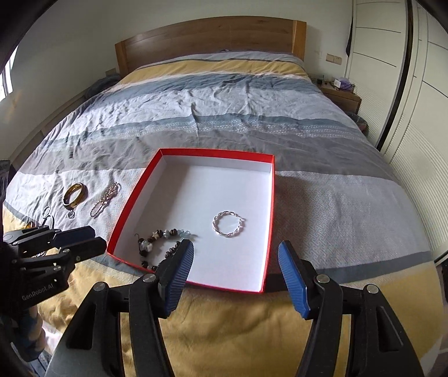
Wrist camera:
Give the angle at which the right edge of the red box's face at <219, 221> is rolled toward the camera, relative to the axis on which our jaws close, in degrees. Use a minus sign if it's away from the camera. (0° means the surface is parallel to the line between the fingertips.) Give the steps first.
Normal (right, down, forward): x=-0.08, y=-0.64, z=-0.76
Line between the fingertips: x=1.00, y=0.00, z=-0.07
Result: 2
